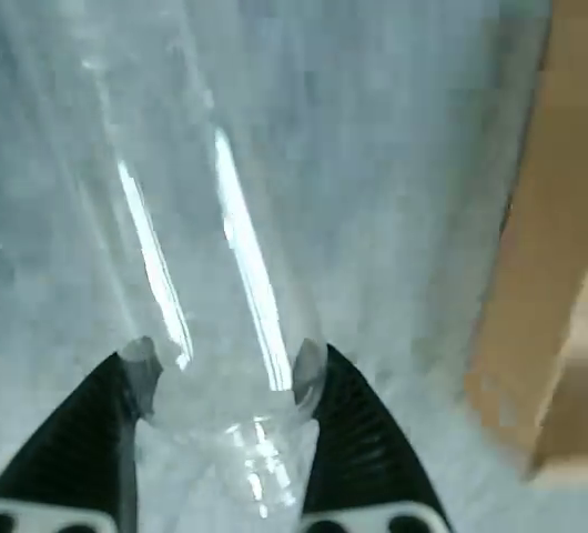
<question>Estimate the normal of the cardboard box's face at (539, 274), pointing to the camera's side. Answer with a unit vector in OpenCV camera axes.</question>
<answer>[-0.93, 0.05, -0.37]</answer>
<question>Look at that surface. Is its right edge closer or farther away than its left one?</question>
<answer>Closer</answer>
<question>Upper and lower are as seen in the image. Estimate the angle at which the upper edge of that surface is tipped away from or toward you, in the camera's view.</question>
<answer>5 degrees toward me</answer>
